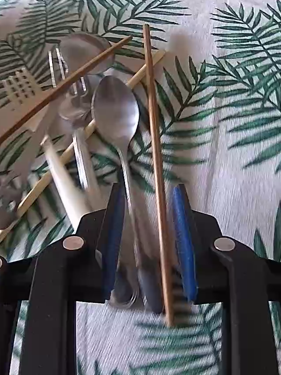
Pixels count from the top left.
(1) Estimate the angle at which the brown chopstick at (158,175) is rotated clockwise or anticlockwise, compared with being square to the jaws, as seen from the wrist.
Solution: 5° anticlockwise
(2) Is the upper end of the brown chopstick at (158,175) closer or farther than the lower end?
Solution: farther
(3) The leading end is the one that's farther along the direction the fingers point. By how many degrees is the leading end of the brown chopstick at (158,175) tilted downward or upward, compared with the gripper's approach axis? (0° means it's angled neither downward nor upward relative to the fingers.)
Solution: 47° up
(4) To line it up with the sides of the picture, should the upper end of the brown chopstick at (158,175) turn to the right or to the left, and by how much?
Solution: turn it 5° right
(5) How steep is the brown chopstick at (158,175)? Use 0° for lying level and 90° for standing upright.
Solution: 1°
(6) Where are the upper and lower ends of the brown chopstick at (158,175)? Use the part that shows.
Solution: (145,24) and (170,326)
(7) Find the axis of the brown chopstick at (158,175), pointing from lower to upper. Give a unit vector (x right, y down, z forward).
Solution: [-0.05, -0.96, 0.27]
